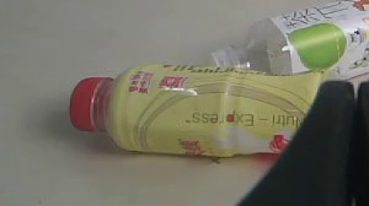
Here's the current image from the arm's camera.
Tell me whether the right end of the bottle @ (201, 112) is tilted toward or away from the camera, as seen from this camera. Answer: toward
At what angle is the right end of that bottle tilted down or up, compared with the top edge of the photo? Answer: 3° down
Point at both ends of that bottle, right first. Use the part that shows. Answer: (320, 117) and (70, 106)
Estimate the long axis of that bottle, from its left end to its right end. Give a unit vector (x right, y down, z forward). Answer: x=0.92, y=0.07, z=-0.40
